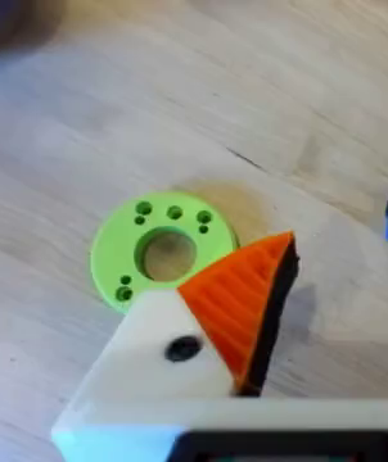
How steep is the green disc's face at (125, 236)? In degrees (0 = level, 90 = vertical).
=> 1°
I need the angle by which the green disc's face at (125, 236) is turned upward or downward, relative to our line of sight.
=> Up by 14°
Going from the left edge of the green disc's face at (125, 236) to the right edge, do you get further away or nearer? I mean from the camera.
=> Nearer
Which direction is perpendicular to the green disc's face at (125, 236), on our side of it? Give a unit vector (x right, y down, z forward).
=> [-0.12, -0.24, -0.96]
